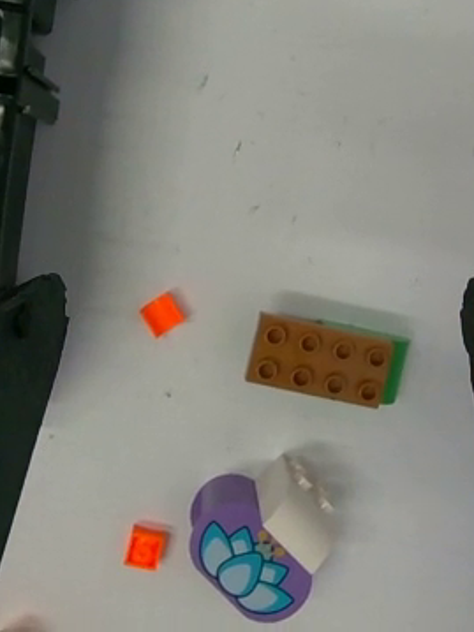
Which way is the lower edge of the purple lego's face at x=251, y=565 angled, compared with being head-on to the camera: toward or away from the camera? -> away
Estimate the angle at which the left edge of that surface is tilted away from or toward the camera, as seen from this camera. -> toward by 5 degrees
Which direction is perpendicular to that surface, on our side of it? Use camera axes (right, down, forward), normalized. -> x=0.05, y=0.16, z=-0.99
